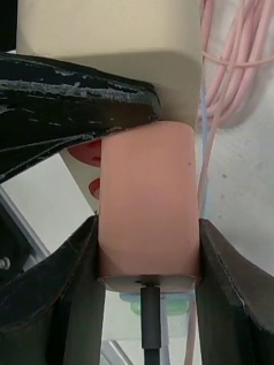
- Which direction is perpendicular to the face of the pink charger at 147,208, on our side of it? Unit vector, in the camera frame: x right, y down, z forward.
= (-0.04, -0.22, -0.98)
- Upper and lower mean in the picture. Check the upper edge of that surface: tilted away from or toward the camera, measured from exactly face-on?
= Away.
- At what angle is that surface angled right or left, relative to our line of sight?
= 1° left.
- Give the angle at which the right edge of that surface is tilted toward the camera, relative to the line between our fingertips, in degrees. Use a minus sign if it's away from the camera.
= 0
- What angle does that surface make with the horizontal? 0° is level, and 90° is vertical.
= 38°.
